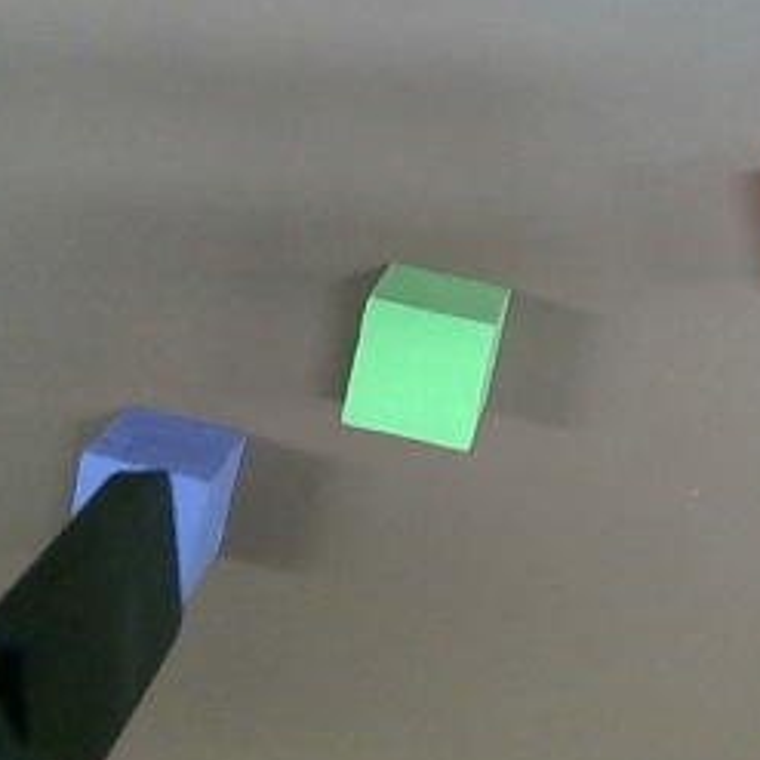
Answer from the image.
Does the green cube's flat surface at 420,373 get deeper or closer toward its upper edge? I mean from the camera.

closer

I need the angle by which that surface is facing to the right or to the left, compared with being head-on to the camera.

left by 8 degrees

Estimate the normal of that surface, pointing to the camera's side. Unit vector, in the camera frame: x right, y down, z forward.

(-0.16, 0.33, -0.93)

